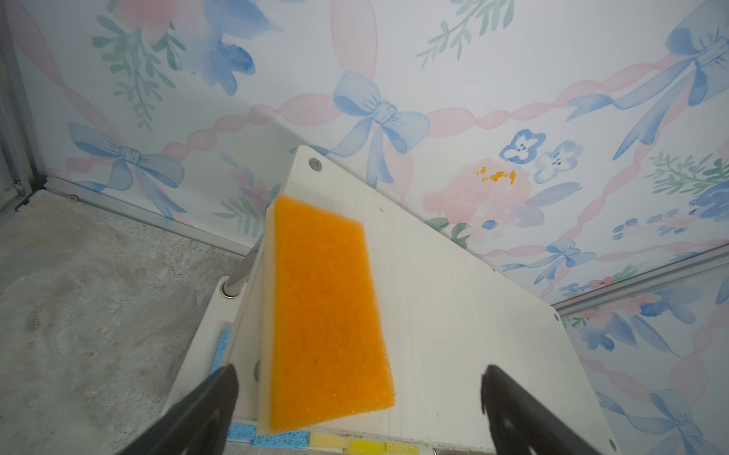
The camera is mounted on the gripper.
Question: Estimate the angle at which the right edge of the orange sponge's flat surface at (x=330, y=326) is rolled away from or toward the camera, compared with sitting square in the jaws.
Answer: 35 degrees away

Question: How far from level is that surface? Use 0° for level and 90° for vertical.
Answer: 2 degrees

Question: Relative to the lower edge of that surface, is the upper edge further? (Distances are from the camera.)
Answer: yes

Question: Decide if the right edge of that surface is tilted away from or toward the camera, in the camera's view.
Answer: away

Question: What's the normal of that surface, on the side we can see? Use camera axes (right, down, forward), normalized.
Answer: [0.59, -0.52, -0.62]

